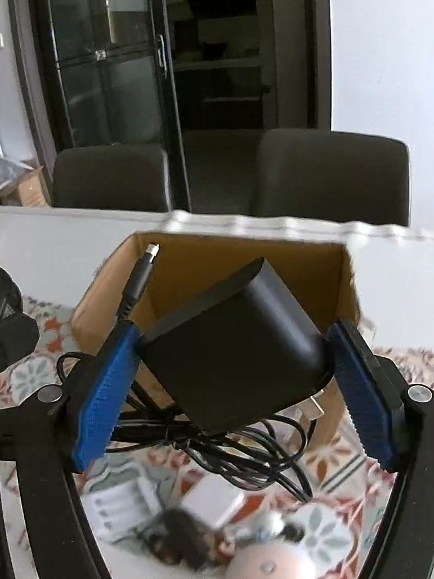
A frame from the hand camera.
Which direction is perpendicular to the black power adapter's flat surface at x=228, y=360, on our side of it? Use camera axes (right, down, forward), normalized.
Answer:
[-0.22, 0.35, -0.91]
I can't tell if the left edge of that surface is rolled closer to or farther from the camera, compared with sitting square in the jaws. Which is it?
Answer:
Farther from the camera.
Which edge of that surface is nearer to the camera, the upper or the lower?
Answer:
The upper edge.
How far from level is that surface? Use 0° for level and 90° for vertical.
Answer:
69 degrees.
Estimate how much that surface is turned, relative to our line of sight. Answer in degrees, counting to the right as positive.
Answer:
-13
